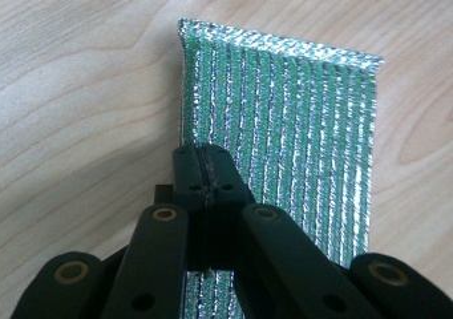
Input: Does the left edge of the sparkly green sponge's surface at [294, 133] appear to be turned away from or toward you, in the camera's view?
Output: toward me
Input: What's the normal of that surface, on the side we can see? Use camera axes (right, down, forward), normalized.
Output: x=0.30, y=0.01, z=-0.95
